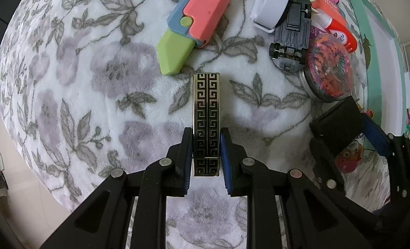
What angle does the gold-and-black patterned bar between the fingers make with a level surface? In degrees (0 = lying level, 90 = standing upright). 2°
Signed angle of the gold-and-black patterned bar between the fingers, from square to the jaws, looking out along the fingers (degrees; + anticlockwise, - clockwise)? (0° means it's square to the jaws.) 1
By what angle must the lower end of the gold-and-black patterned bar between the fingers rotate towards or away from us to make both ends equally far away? turn it towards us by 3°
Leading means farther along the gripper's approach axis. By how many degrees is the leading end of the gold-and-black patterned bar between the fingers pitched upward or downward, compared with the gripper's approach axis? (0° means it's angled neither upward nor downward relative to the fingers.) up by 65°
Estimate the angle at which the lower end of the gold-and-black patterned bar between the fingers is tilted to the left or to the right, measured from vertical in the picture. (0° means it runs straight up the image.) right by 1°
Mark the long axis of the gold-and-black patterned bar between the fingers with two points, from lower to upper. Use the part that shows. (x=207, y=176) and (x=205, y=72)
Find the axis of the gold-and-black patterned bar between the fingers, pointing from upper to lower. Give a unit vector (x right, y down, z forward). [0.01, 1.00, 0.04]
